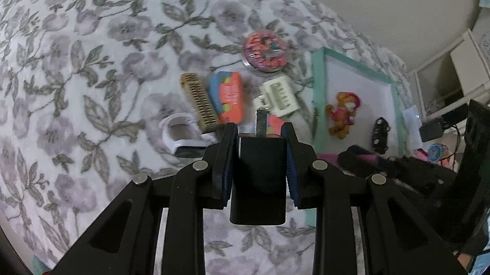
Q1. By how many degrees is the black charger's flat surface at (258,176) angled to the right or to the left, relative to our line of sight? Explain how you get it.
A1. Normal (right, down, forward): x=-0.08, y=-0.11, z=-0.99
Result: 1° left

